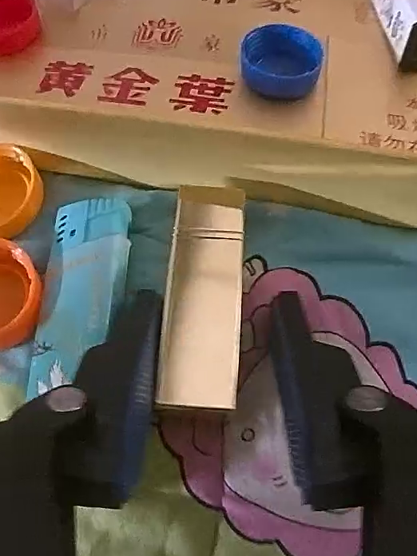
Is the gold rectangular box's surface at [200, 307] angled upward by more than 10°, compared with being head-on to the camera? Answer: Yep.
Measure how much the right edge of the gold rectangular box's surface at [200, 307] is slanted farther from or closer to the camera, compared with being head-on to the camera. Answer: Closer by 2°.
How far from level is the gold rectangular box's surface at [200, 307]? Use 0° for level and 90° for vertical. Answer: 1°.
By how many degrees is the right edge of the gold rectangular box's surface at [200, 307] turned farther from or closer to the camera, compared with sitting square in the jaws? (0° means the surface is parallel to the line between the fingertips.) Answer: 0°.
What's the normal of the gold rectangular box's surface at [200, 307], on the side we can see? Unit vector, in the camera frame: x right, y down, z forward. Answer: (-0.02, -0.42, -0.91)
